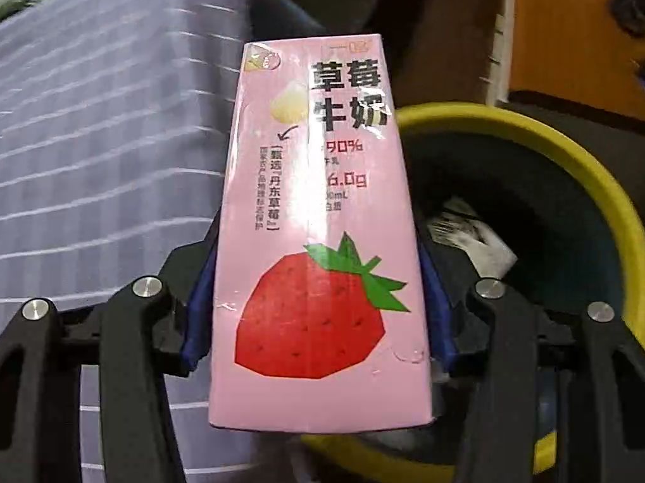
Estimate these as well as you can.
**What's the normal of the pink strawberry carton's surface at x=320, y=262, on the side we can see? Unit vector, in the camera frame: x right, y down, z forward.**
x=-0.05, y=-0.33, z=-0.94

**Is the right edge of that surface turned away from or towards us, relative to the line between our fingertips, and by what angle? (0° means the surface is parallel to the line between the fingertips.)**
Towards by 4°

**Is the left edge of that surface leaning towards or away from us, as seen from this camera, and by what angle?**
Away by 3°

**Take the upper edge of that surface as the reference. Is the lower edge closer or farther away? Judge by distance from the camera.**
Closer

